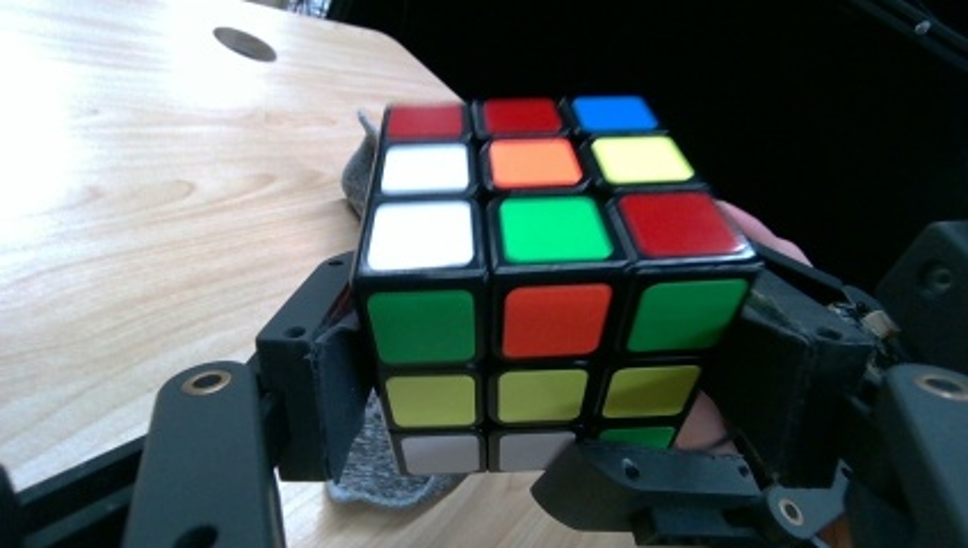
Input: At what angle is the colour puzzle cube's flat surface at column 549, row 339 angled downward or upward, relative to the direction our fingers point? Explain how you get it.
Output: Normal (right, down, forward): (0.02, 0.60, -0.80)
Fingers: (0.00, -0.30, 0.95)
Result: Down by 19°
